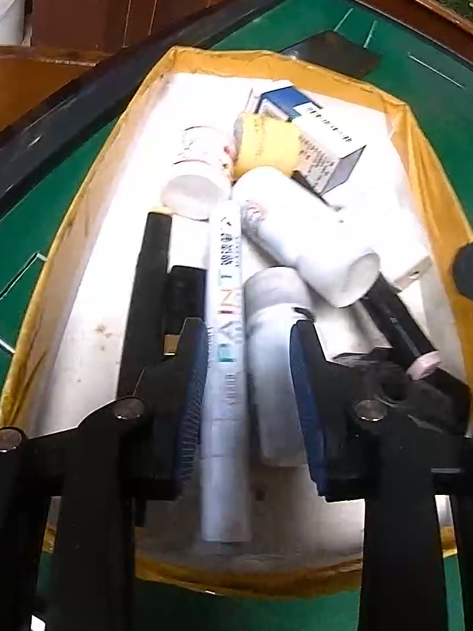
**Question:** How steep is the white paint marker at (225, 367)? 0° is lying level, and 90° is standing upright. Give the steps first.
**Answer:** Ends: lower (226, 544); upper (227, 188)
Axis, upper to lower (right, down, forward): (0.01, 0.85, -0.52)
Up: (0.27, -0.45, -0.85)
Result: 4 degrees

